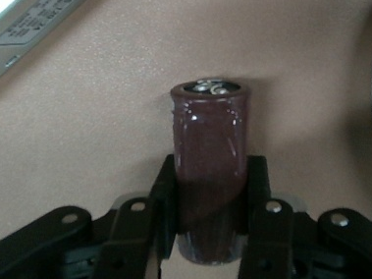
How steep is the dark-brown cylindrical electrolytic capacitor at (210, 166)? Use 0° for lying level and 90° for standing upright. 4°
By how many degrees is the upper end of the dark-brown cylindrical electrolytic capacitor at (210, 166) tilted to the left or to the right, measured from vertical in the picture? 1° right
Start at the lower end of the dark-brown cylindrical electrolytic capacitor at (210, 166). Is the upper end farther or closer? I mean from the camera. closer
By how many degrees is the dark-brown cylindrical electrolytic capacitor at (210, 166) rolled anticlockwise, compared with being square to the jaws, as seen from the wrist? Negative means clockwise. -2
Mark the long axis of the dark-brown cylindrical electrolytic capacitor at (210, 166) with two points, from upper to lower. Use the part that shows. (211, 79) and (209, 264)
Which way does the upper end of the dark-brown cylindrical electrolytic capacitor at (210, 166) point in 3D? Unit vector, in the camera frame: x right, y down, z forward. [-0.01, -0.95, -0.32]
